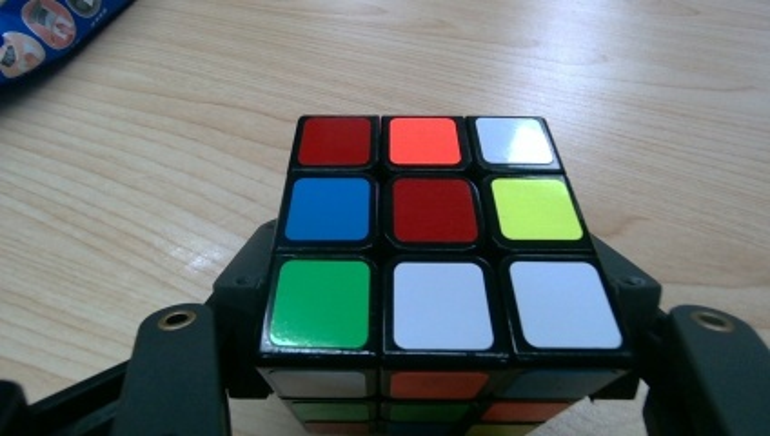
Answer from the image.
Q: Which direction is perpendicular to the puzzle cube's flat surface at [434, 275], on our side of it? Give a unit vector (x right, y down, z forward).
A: [-0.01, -0.55, -0.84]
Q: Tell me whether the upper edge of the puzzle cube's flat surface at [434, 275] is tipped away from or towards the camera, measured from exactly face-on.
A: away from the camera
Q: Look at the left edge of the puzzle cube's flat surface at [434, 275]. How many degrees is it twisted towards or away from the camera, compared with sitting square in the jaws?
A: away from the camera by 1 degree
